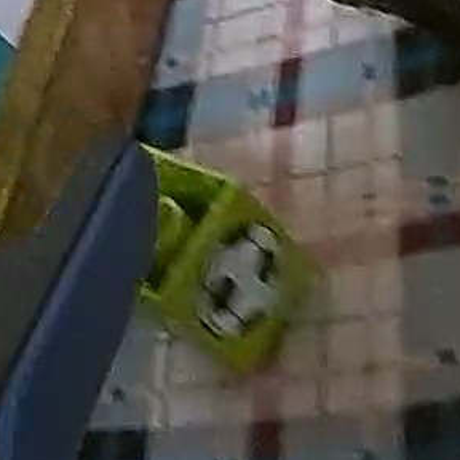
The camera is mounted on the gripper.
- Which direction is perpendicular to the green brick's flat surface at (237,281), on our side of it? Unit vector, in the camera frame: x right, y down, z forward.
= (0.71, 0.27, -0.65)
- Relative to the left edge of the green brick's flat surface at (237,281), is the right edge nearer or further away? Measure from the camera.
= further away
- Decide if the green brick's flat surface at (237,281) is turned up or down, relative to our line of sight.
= down
